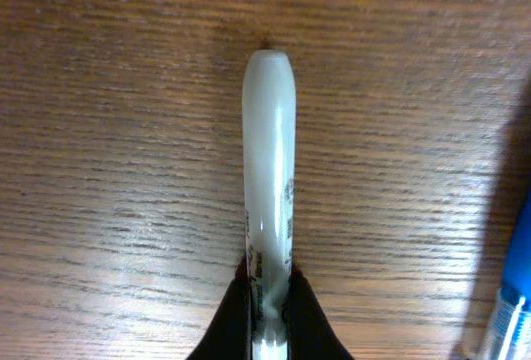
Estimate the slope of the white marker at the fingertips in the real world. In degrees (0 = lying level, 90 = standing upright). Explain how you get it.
Ends: upper (269, 50); lower (269, 359)
Axis, lower to upper (right, down, forward): x=0.00, y=-0.93, z=-0.38
Up: x=-0.05, y=0.47, z=-0.88
Result: 6°
